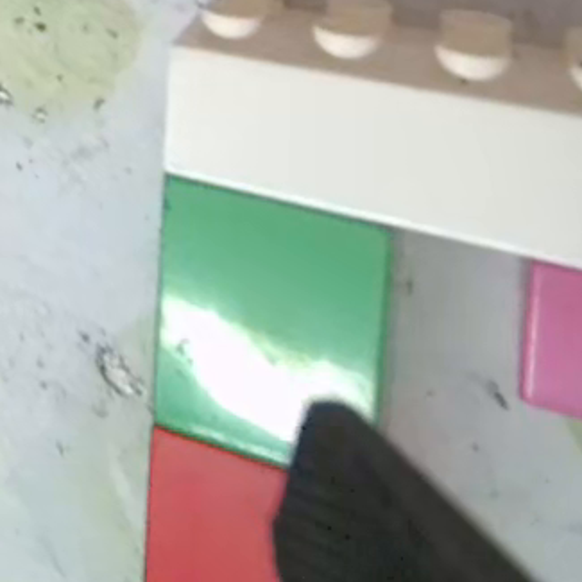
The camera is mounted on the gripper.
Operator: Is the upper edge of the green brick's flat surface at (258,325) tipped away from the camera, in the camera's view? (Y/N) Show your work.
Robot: Normal (right, down, forward): [-0.20, 0.40, -0.89]
Result: N
